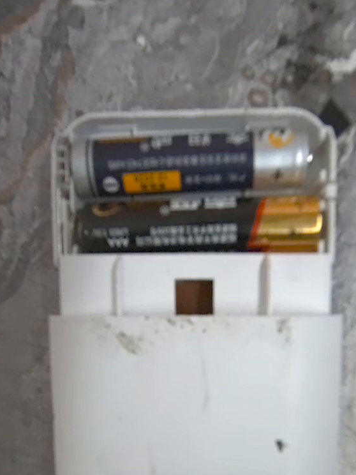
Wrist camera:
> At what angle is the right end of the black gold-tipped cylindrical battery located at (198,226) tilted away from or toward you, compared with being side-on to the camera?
0 deg
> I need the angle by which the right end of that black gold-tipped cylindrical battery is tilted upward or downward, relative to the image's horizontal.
0 deg
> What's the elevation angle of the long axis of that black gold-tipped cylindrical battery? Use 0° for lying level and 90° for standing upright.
0 deg
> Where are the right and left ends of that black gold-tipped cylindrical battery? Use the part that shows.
(324,225) and (73,227)
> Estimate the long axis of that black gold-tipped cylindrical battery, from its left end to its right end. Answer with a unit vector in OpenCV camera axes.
[1.00, -0.01, -0.05]
